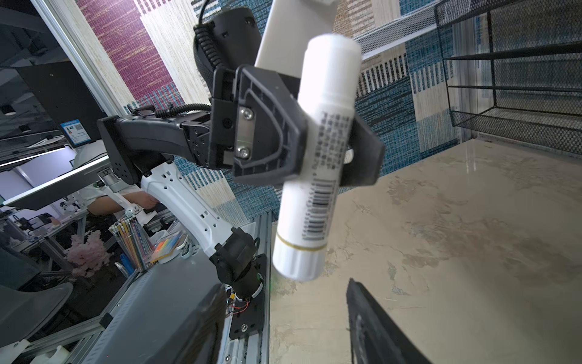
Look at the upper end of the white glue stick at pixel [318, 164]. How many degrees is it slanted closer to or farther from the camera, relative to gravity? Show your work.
Ends: upper [343, 35]; lower [295, 279]
Axis, lower to upper (right, down, forward): [0.19, -0.97, -0.16]
Up: [-0.37, -0.85, -0.38]
Result: 17° farther from the camera.
